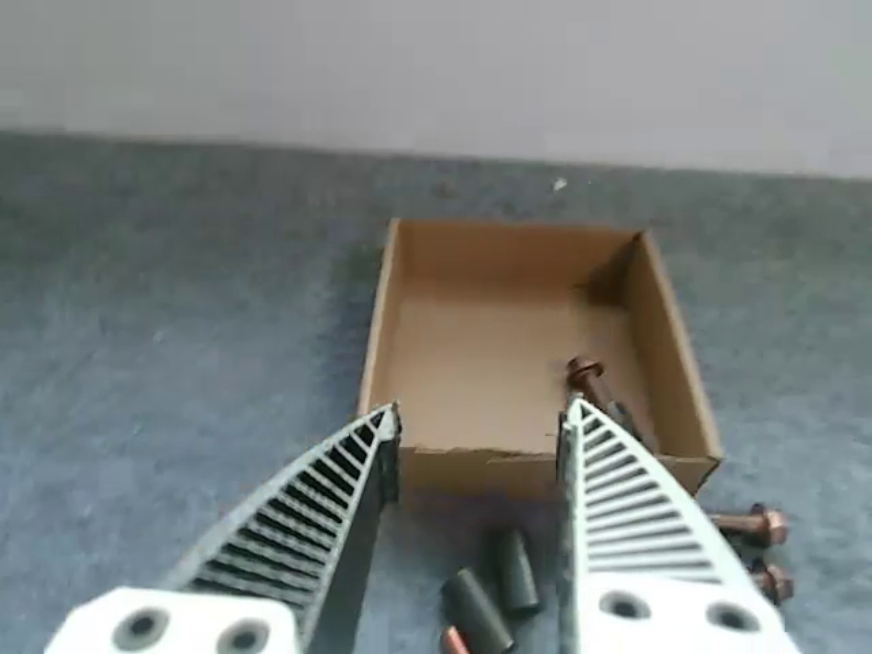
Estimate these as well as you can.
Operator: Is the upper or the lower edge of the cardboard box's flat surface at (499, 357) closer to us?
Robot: lower
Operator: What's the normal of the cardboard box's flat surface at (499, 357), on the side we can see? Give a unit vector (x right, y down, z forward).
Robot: [0.01, -0.67, -0.74]
